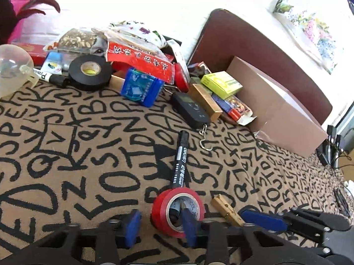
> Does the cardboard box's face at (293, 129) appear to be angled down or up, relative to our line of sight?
Down
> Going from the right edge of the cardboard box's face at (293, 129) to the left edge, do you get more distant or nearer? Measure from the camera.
Nearer
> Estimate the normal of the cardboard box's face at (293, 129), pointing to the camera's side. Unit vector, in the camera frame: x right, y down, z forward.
(0.16, 0.68, -0.72)
